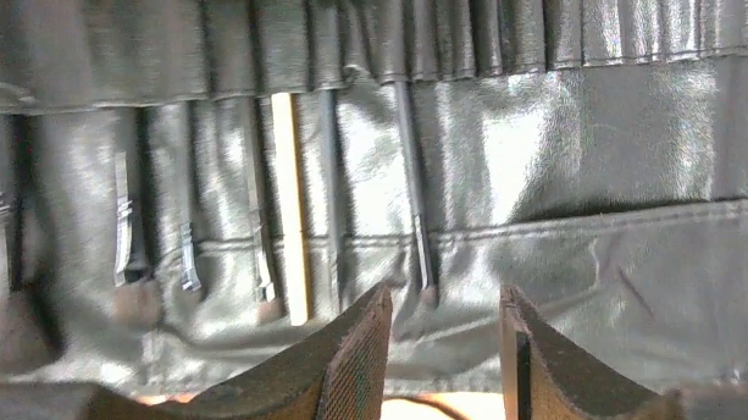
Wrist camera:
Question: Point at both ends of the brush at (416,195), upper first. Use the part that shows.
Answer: (401,80) and (431,307)

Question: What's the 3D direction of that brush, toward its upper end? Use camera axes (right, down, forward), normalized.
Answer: x=-0.13, y=-0.99, z=-0.02

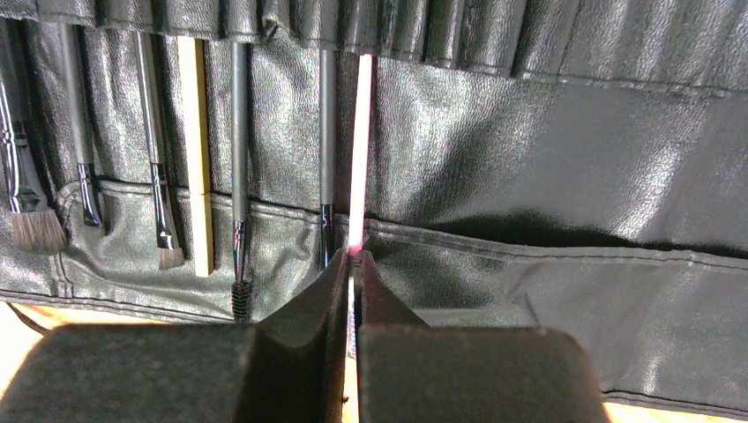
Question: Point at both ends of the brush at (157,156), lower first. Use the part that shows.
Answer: (170,268) and (143,33)

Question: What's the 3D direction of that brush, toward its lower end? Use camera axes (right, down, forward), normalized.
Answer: x=-0.09, y=0.92, z=0.37

